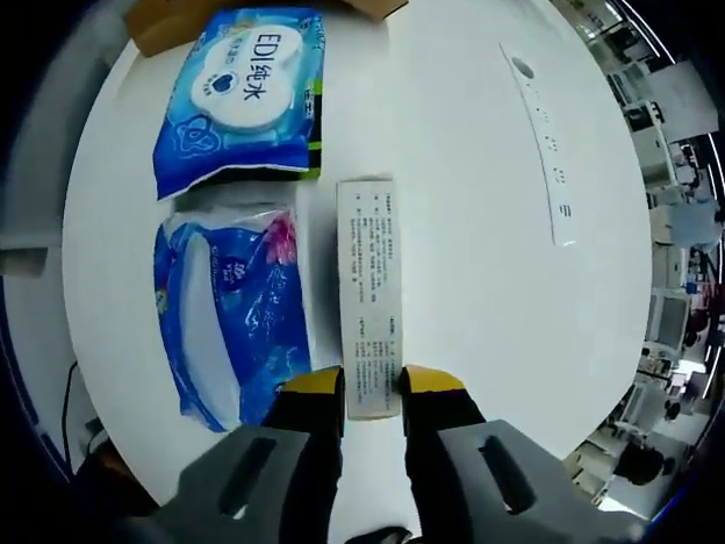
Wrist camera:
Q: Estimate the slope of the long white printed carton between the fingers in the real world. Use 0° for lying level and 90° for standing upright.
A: 1 deg
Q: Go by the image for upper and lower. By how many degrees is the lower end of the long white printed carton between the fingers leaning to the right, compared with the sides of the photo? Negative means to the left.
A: 2
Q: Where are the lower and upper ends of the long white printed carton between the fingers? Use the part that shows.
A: x=375, y=420 and x=365, y=178
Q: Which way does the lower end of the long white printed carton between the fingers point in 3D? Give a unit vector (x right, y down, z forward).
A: (0.04, 1.00, 0.04)
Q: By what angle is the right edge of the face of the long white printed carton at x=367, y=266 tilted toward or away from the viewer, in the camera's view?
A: away by 1 deg
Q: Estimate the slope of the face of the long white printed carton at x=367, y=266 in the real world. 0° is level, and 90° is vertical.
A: 10 deg
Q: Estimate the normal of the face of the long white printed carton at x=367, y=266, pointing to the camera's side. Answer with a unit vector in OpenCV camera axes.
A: (0.00, 0.02, -1.00)
